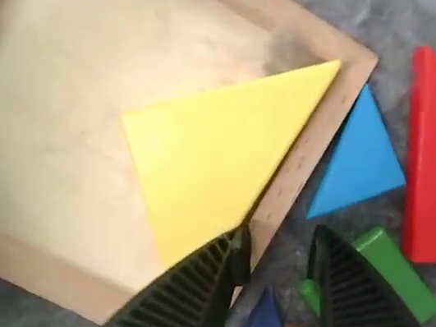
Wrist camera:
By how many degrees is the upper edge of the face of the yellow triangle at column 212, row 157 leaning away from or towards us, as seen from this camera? towards by 5 deg
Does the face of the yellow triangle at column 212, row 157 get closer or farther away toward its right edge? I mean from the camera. closer
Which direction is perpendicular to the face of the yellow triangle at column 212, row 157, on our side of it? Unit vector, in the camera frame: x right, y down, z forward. (-0.17, 0.10, -0.98)
